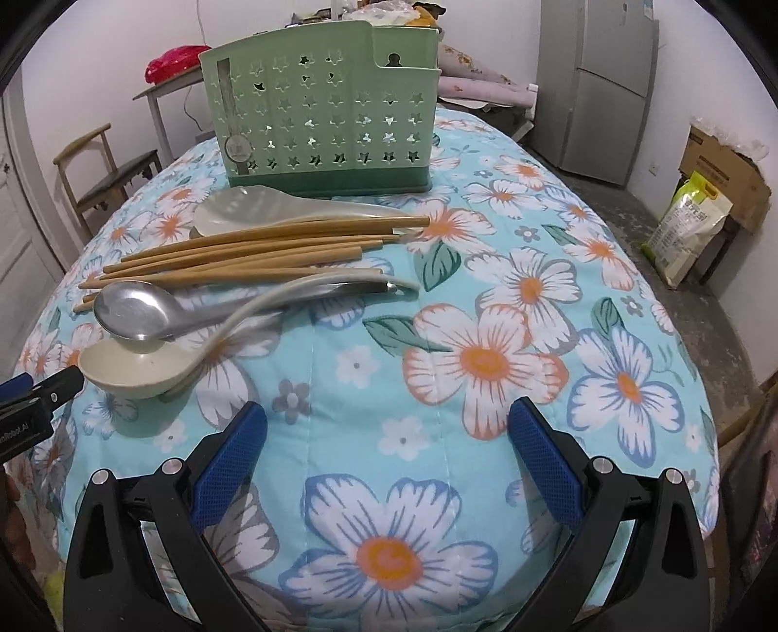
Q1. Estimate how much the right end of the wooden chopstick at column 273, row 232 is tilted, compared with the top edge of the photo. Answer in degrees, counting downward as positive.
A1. -6

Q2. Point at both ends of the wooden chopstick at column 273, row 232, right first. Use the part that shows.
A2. column 430, row 224 and column 121, row 259

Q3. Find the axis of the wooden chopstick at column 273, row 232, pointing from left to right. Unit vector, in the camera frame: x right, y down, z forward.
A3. [1.00, -0.04, 0.05]

